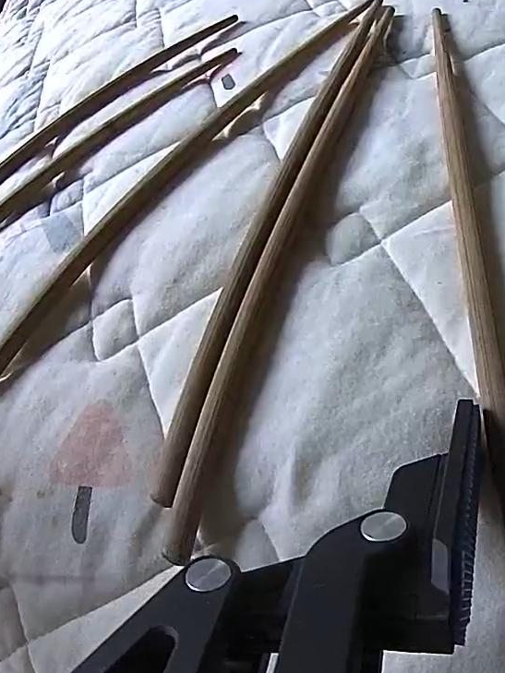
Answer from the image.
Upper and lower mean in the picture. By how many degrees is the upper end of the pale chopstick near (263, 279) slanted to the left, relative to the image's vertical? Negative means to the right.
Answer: -22
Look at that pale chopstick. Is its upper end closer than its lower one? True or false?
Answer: false
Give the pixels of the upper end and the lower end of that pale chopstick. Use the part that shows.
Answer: (394, 10) and (173, 561)
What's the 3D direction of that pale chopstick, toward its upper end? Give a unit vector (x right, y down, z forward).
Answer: x=0.32, y=-0.84, z=0.43
